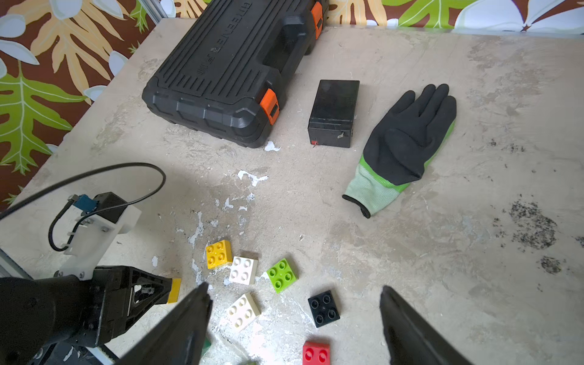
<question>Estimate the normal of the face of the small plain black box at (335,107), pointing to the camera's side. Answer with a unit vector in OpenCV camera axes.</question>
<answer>x=-0.19, y=-0.40, z=-0.89</answer>
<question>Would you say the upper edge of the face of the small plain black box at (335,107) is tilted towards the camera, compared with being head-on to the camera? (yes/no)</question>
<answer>No.</answer>
